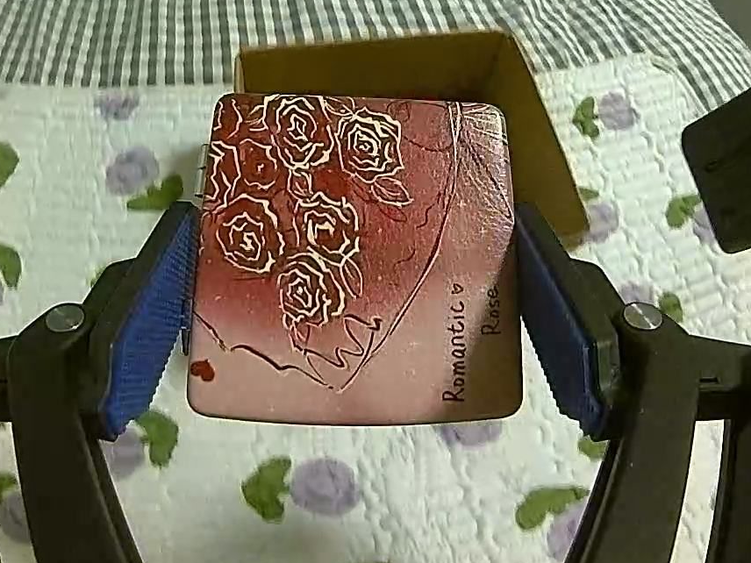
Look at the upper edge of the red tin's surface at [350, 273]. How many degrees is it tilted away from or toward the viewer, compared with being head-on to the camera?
4 deg away from the viewer
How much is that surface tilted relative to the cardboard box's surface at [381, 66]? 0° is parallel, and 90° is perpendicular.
70 deg
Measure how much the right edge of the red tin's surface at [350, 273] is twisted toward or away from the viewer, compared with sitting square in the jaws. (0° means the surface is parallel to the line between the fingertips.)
2 deg away from the viewer
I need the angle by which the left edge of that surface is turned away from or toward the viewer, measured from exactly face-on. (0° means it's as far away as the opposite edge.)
2 deg toward the viewer
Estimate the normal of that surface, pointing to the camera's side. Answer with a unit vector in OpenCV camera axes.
x=0.08, y=-0.05, z=-1.00
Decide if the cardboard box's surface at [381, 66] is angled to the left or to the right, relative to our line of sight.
to the right
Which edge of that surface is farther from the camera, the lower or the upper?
the lower edge
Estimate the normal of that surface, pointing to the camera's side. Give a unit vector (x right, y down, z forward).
x=0.21, y=0.91, z=-0.37
